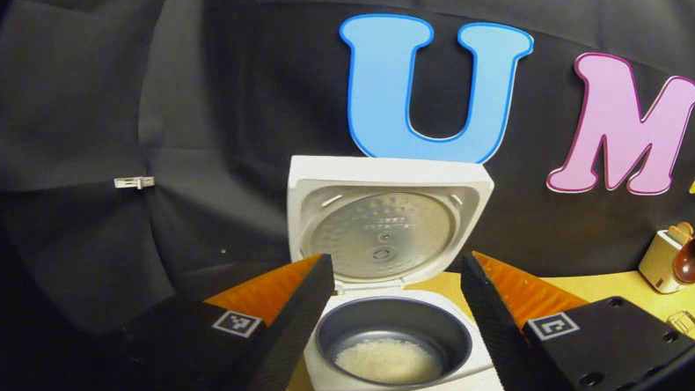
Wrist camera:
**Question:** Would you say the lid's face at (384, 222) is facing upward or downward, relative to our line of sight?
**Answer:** Down.

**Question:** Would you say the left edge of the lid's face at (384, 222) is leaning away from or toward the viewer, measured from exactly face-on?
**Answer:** Toward.

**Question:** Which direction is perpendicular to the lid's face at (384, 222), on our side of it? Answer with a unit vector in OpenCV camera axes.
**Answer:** x=0.14, y=0.67, z=-0.73

